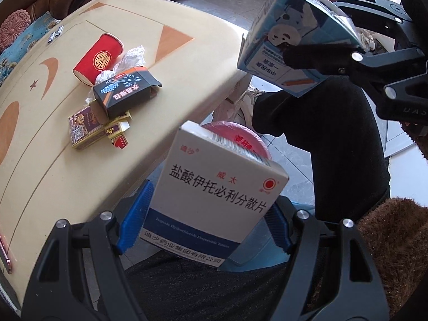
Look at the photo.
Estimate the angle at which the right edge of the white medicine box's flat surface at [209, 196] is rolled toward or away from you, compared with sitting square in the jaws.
6 deg toward me
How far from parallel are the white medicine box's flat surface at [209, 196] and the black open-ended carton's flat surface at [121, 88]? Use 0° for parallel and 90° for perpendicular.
48 deg
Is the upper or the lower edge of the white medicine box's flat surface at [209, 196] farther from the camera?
the lower edge
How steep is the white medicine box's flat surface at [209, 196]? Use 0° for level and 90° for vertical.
35 deg
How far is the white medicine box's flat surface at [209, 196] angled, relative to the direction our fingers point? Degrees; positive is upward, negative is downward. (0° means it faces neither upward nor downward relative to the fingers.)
2
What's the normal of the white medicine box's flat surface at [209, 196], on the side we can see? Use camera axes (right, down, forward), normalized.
(-0.04, 0.35, -0.94)
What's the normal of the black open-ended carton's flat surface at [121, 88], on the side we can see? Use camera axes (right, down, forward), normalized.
(0.34, -0.37, -0.87)
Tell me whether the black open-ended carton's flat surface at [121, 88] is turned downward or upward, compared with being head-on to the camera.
upward
